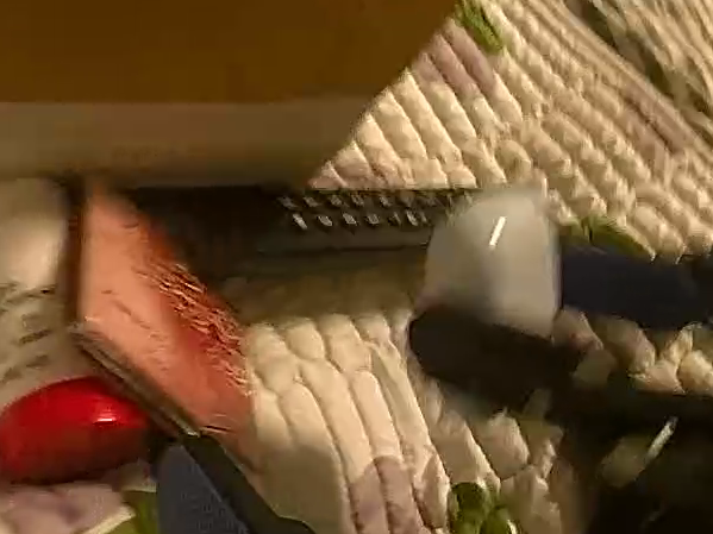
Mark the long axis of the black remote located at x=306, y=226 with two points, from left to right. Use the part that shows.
x=132, y=238 and x=477, y=213

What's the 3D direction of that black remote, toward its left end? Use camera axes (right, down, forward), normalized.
[-0.86, 0.07, -0.50]

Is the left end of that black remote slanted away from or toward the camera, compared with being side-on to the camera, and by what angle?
toward the camera by 28°

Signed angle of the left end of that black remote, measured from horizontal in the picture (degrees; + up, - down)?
-4

